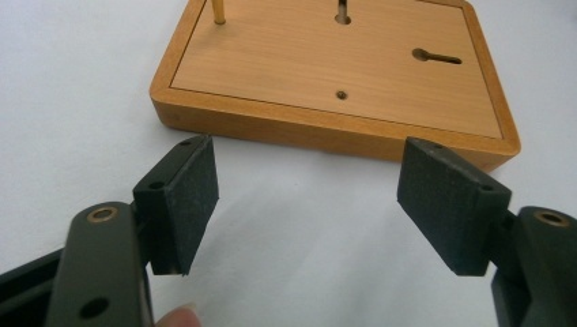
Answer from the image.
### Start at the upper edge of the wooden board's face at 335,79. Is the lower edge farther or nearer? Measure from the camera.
nearer

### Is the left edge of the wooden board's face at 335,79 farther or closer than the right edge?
closer

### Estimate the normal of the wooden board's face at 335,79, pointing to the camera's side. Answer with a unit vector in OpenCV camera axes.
[0.12, -0.49, -0.87]

